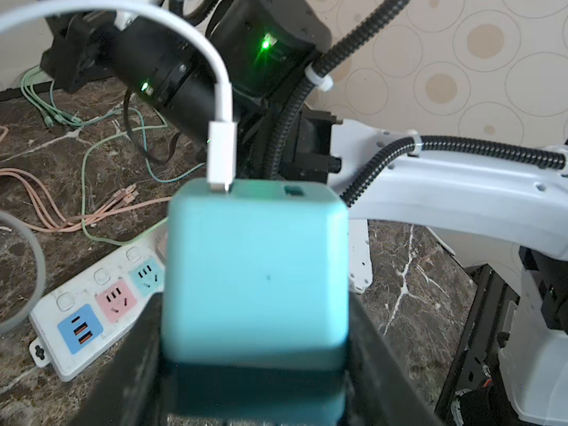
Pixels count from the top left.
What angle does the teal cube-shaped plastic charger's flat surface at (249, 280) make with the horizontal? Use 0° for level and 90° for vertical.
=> 49°.
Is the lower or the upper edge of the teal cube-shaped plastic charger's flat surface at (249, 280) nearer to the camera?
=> Upper.
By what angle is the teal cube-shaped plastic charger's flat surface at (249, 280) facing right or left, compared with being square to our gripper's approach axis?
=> Left by 2°.
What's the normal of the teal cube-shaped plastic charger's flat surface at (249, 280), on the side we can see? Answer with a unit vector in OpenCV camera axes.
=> [0.07, 0.20, -0.98]
